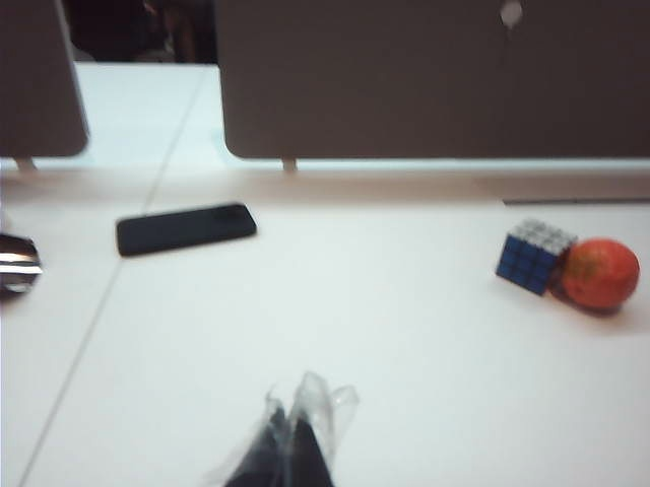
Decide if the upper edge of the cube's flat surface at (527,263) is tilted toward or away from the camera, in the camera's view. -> Toward
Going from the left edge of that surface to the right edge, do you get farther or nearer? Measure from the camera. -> Nearer
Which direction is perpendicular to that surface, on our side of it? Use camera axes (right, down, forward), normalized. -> x=-0.72, y=0.36, z=-0.59
